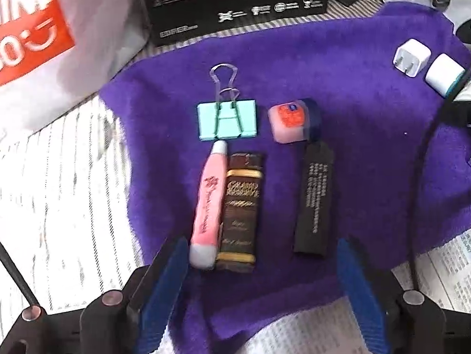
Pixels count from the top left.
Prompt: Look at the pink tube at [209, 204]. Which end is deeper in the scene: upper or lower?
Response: upper

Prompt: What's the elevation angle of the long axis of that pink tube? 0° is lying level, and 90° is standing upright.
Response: 2 degrees

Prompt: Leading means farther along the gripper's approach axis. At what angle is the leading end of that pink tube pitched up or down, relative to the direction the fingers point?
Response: up by 43 degrees

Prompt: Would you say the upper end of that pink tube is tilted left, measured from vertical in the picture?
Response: no

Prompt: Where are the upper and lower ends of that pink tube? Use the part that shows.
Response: [220, 140] and [200, 268]

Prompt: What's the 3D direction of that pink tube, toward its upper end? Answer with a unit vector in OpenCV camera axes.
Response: (0.11, -0.87, 0.48)

